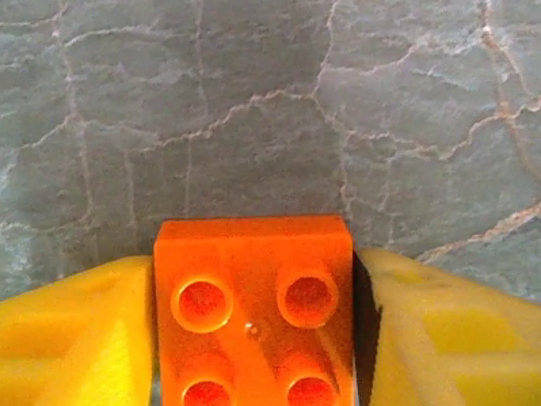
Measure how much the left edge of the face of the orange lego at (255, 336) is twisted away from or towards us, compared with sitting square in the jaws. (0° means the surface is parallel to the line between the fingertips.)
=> 2 degrees towards
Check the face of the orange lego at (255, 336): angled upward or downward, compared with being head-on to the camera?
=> down
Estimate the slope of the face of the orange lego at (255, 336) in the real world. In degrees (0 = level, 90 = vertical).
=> 6 degrees
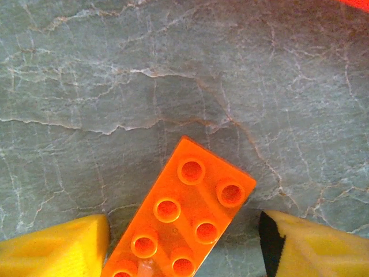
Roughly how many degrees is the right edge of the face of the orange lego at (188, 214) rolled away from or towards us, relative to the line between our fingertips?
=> 2 degrees away
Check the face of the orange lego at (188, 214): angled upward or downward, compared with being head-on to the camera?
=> down
